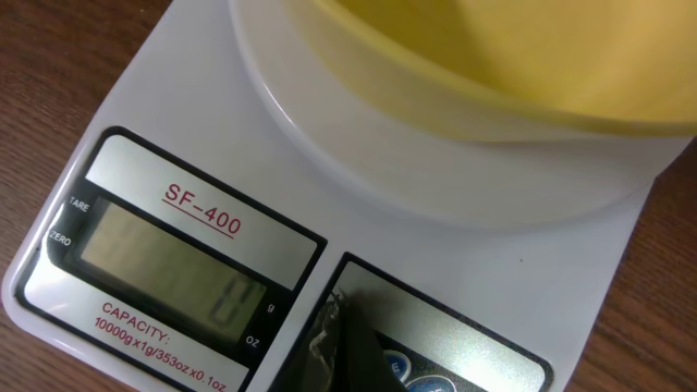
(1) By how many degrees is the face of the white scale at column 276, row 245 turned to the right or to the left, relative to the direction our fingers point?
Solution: Right by 2°.
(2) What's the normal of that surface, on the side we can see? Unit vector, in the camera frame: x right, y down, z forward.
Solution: (0.03, -0.02, -1.00)
